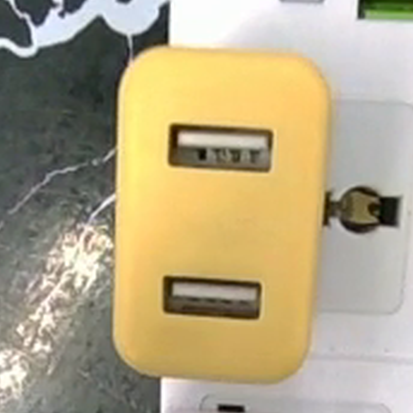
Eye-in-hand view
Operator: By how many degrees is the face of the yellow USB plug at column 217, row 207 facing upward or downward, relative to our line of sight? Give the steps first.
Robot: Normal (right, down, forward): (-0.08, 0.03, -1.00)
Result: downward by 2°
